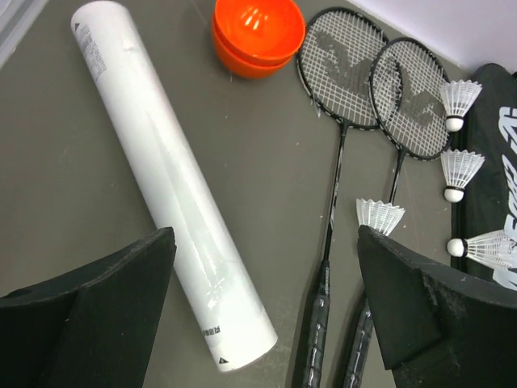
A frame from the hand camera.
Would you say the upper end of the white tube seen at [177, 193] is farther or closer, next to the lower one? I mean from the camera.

Farther

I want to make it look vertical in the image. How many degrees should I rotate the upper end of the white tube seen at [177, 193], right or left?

Turn it 24 degrees right

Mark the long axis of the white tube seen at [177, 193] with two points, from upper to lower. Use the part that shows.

[93, 2] and [253, 361]

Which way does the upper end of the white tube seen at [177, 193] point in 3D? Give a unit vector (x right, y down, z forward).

[-0.43, -0.90, 0.12]

